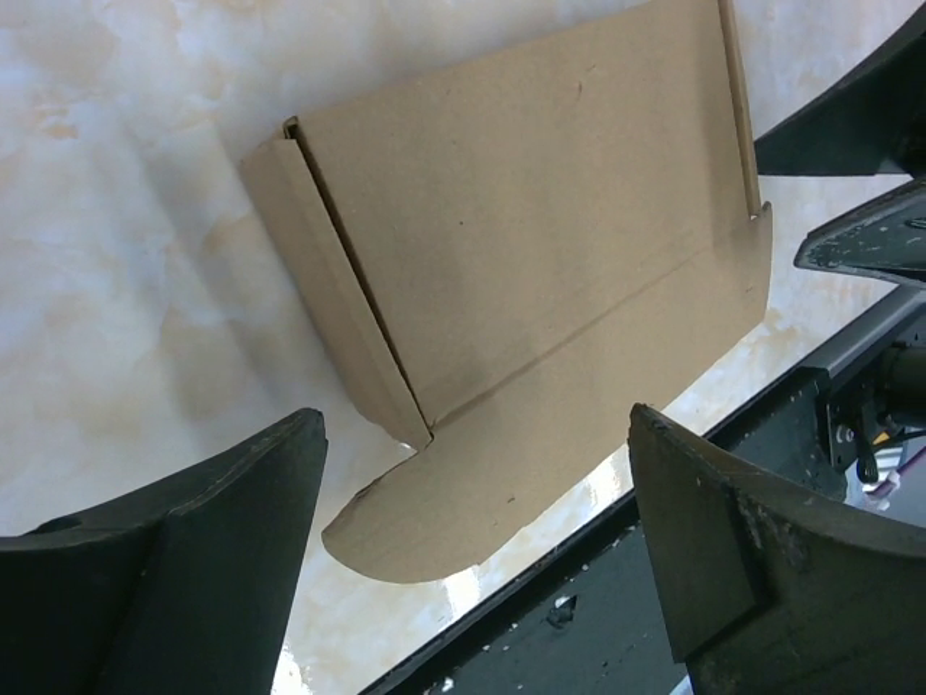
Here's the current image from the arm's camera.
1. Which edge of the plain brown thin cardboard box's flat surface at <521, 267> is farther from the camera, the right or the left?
Right.
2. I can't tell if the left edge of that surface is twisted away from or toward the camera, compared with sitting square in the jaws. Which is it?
Toward.
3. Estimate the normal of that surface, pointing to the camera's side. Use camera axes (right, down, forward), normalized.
(0.55, 0.14, -0.82)
